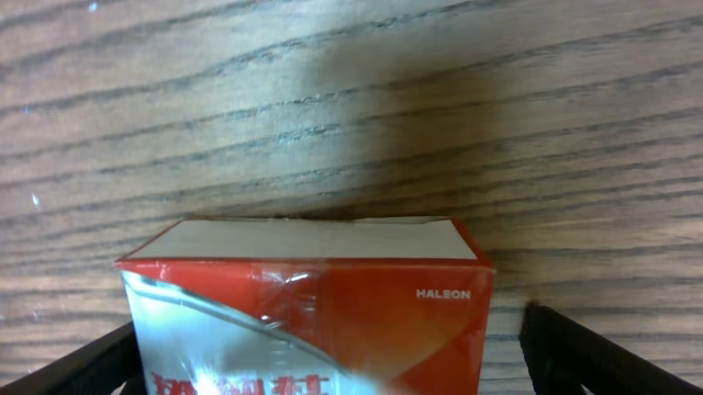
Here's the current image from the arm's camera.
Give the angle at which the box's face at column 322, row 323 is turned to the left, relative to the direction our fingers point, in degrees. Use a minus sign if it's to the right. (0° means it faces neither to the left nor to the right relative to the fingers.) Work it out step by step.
Normal (right, down, forward): [-0.04, 0.23, -0.97]
Fingers: [0.00, -0.42, 0.91]
Result: 2
